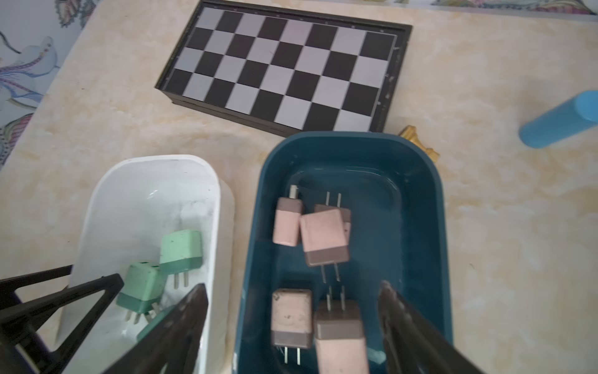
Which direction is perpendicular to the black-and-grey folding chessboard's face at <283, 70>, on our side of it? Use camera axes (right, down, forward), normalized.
[-0.16, -0.27, -0.95]

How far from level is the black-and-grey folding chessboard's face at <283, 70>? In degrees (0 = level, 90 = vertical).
0 deg

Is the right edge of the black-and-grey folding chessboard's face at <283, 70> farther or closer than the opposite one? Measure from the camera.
closer

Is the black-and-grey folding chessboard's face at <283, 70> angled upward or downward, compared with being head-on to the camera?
upward

